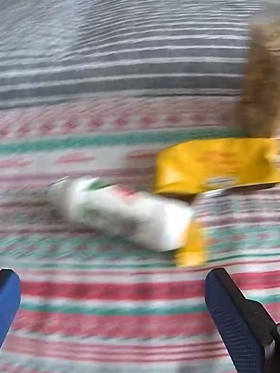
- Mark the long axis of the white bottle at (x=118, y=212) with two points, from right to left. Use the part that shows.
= (x=188, y=232) and (x=48, y=191)
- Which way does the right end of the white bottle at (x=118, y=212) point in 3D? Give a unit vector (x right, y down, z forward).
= x=0.93, y=0.24, z=-0.26
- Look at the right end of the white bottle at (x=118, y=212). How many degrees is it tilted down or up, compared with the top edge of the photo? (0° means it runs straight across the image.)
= 16 degrees down.
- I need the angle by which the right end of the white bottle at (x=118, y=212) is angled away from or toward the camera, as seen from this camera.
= 19 degrees toward the camera.
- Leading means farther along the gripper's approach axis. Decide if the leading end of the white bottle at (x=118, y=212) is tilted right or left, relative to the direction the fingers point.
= Left.
